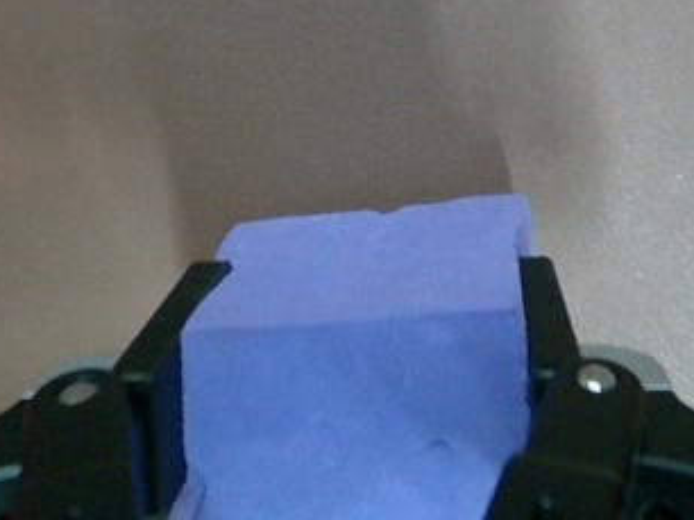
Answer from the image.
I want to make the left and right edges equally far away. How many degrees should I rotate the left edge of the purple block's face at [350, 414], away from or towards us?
turn it 10 deg towards us
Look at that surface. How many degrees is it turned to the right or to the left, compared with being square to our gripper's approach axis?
6 deg left
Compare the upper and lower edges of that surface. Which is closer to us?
upper
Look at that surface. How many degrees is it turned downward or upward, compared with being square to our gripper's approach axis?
15 deg up
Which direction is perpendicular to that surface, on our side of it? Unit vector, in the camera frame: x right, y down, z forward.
x=-0.18, y=0.16, z=-0.97
